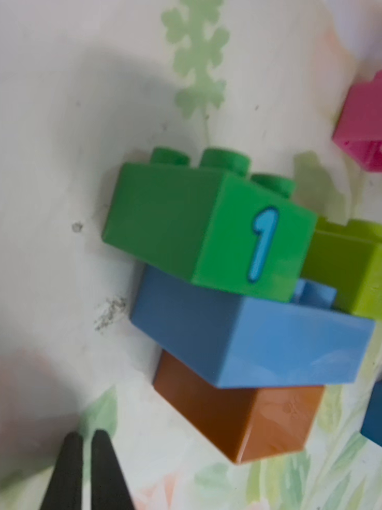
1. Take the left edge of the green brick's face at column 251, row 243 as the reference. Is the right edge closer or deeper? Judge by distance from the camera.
Deeper
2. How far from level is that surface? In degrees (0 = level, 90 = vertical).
3 degrees
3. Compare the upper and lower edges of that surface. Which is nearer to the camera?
The upper edge
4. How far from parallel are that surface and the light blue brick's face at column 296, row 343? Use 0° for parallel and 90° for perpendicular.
2 degrees
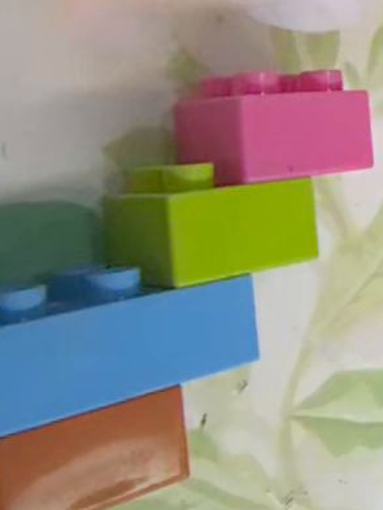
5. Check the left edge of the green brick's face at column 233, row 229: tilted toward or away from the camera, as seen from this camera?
Toward the camera
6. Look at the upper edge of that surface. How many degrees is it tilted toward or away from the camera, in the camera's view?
2 degrees toward the camera
